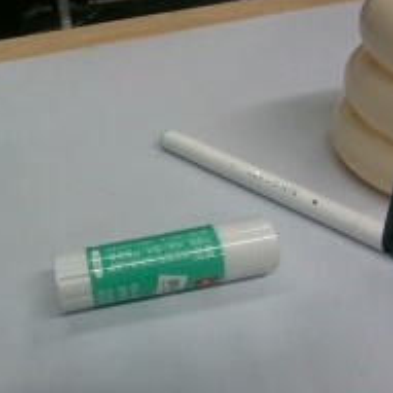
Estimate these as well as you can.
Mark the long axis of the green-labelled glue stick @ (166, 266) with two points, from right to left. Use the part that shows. (279, 244) and (56, 286)
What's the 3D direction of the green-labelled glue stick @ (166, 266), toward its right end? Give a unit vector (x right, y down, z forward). [0.95, -0.17, 0.25]
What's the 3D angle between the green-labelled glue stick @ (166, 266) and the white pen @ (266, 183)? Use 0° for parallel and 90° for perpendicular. 52 degrees.
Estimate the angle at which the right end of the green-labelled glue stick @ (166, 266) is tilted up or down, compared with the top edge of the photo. Up by 11 degrees.
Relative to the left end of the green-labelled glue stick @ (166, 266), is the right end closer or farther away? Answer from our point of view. Farther away.
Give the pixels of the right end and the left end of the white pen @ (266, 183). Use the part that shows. (387, 239) and (161, 136)
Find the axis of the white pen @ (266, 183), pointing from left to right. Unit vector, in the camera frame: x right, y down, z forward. [0.82, 0.43, -0.39]
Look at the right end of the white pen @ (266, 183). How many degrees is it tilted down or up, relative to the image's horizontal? Down by 25 degrees.
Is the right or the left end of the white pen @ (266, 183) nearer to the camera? The right end.
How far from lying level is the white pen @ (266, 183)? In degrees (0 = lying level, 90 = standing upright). 0 degrees.
